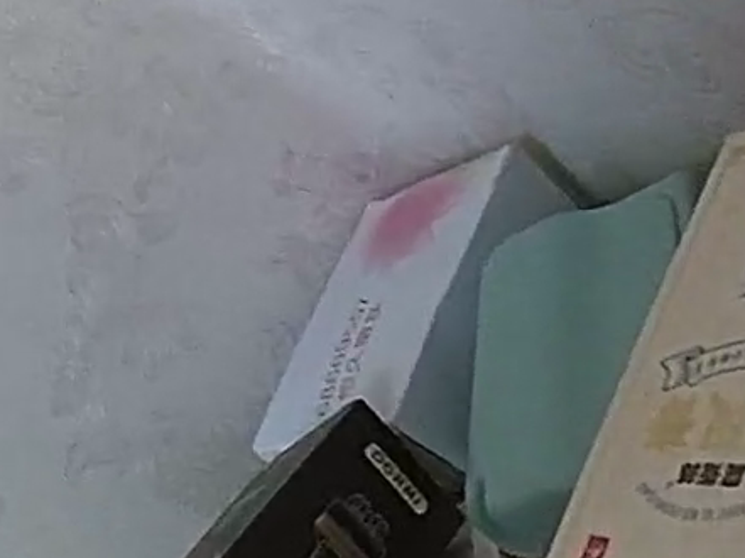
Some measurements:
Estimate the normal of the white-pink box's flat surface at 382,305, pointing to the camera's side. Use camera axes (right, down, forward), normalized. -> (-0.73, -0.55, -0.41)
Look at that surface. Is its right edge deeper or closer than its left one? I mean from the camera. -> Closer
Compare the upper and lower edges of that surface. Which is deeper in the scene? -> Upper
